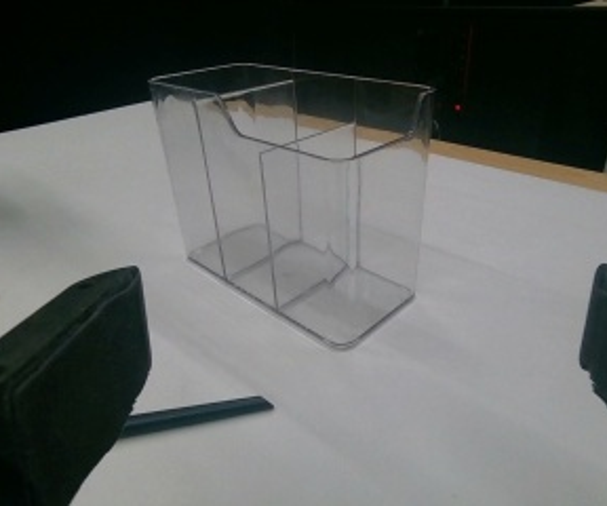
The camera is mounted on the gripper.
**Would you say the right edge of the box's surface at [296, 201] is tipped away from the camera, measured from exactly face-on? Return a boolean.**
False

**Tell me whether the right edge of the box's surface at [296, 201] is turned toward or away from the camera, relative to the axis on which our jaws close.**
Toward.

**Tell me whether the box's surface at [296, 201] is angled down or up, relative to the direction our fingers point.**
Down.

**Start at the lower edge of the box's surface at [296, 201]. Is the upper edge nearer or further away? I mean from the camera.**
Nearer.

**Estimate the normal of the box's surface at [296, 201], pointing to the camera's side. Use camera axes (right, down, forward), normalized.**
(-0.71, 0.40, -0.58)

